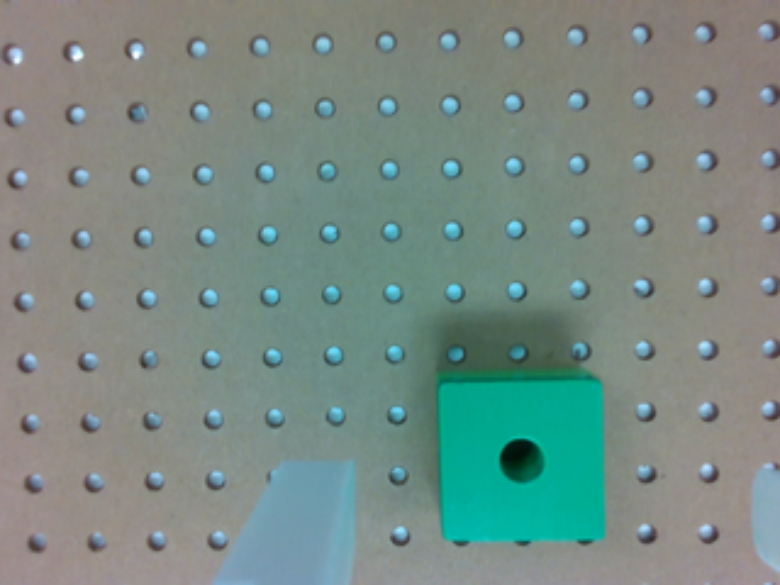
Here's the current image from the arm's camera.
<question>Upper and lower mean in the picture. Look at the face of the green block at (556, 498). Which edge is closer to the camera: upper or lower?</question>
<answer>upper</answer>
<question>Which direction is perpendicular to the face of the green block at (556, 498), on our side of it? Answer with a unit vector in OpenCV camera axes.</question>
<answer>[-0.01, 0.07, -1.00]</answer>
